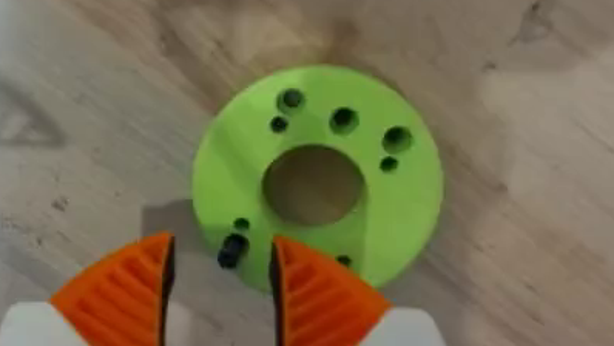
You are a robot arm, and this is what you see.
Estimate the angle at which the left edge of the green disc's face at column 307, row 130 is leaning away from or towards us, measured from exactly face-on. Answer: 4° towards us.
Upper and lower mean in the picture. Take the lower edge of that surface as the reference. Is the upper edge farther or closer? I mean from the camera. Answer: Closer.
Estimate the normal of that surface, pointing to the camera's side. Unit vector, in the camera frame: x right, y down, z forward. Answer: x=0.07, y=0.30, z=-0.95
